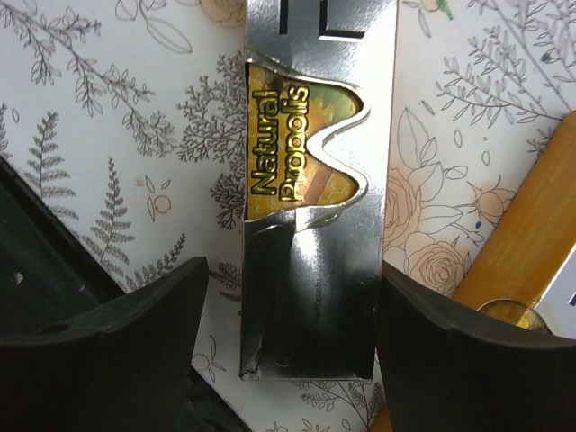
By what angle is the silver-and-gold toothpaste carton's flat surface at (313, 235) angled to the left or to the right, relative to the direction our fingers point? 4 degrees to the right.
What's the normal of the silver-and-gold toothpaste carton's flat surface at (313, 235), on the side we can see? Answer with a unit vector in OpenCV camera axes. x=0.04, y=0.10, z=-0.99
